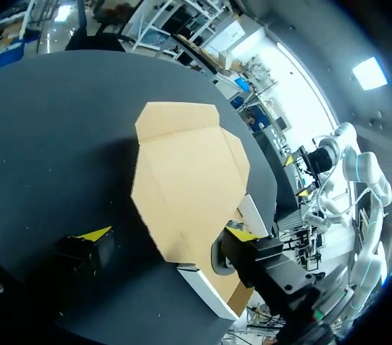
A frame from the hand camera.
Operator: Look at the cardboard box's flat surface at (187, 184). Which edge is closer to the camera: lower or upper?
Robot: Lower
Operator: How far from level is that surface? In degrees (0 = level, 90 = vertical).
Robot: 11 deg
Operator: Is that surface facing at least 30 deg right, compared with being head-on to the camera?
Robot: Yes
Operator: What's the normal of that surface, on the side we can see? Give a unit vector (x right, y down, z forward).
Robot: x=0.76, y=-0.24, z=-0.60
